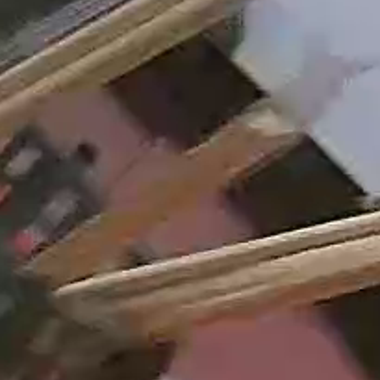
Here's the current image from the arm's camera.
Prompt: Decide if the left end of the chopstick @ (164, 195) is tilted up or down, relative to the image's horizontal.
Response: down

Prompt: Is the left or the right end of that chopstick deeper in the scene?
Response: left

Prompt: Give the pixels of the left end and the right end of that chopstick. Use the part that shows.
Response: (35, 280) and (292, 110)

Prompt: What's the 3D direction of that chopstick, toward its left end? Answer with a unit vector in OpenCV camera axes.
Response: x=-0.74, y=0.47, z=0.49

